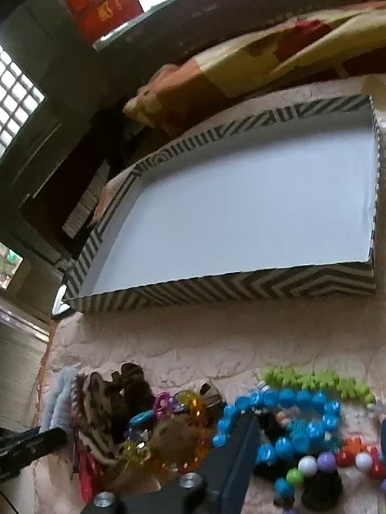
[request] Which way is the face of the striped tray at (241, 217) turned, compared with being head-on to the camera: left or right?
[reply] Left.
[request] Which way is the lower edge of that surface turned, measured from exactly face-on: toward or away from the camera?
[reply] Toward.
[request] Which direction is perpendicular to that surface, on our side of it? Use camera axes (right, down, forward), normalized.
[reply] (-0.58, -0.54, -0.60)
